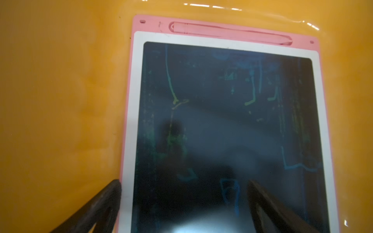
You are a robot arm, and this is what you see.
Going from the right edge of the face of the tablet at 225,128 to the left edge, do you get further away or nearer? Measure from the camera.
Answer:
Nearer
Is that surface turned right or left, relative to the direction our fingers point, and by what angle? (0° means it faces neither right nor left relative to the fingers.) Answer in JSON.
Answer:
{"direction": "right", "degrees": 8}
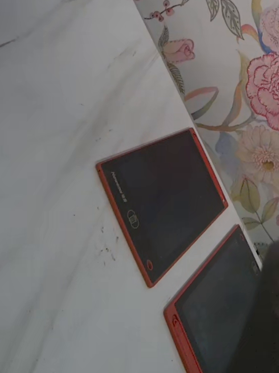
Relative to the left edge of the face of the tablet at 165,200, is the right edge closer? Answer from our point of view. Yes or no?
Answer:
No
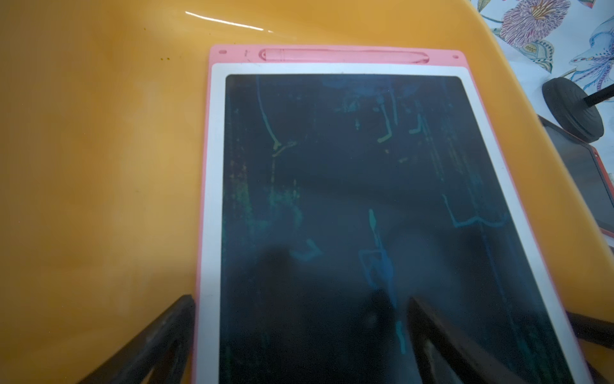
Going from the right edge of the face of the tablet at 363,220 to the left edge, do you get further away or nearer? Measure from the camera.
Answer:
Nearer
